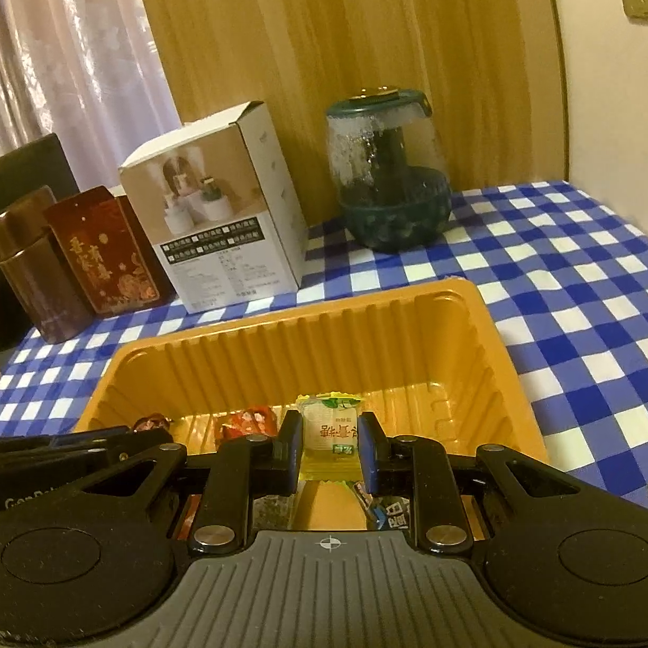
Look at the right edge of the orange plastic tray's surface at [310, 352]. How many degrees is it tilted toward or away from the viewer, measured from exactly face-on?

9° toward

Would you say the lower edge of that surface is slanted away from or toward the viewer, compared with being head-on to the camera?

away

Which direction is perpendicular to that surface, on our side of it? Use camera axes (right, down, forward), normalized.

(-0.10, 0.41, -0.91)

